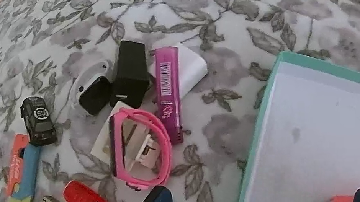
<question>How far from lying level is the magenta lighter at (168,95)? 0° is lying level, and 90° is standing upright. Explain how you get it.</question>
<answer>Ends: upper (164,46); lower (174,144)
Axis, lower to upper (right, down, forward): x=-0.11, y=-0.99, z=-0.12
Up: x=-0.21, y=-0.47, z=-0.86
Result: 36°</answer>
